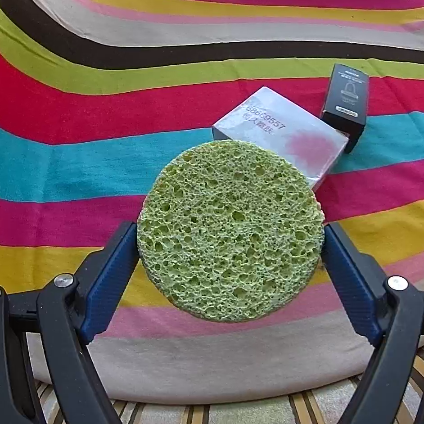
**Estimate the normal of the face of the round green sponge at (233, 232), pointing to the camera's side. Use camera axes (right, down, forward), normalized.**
(-0.02, -0.28, -0.96)

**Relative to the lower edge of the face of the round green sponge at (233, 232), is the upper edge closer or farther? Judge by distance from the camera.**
farther

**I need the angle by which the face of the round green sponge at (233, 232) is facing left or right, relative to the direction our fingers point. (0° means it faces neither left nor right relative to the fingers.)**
right by 2°

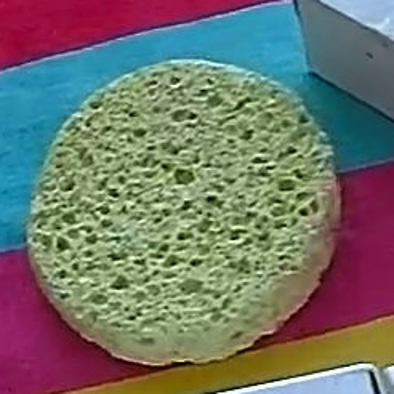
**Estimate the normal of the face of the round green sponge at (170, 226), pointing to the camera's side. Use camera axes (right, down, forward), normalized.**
(-0.22, -0.54, -0.82)

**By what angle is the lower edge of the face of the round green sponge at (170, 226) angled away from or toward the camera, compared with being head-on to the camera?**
toward by 32°

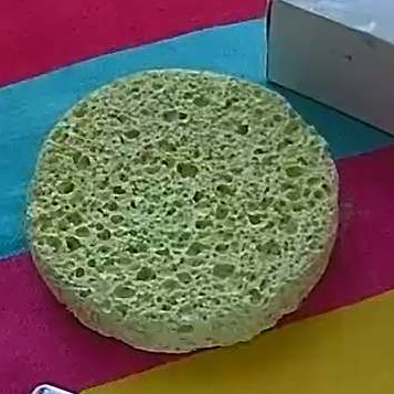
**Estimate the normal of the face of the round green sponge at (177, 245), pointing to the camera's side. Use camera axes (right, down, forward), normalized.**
(-0.02, -0.57, -0.82)

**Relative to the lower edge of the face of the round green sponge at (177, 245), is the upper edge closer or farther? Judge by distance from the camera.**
farther

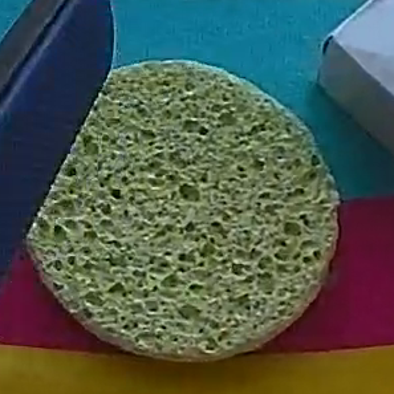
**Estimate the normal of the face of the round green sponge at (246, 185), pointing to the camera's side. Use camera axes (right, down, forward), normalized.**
(0.01, -0.20, -0.98)

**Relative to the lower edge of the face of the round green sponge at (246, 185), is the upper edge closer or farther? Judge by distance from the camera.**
farther

